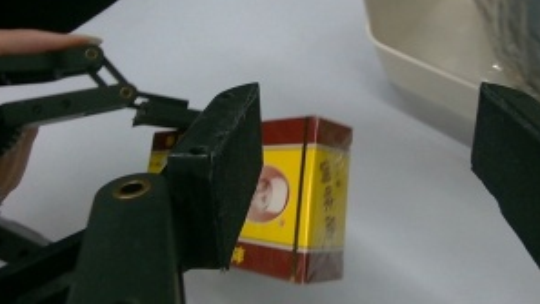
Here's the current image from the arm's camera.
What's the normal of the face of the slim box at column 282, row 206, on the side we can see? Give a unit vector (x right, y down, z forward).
(-0.64, -0.17, -0.75)
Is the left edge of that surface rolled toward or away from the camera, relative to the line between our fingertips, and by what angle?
Away from the camera by 32°.
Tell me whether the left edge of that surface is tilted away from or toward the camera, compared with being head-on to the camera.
Away from the camera.
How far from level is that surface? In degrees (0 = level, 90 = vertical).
25°.
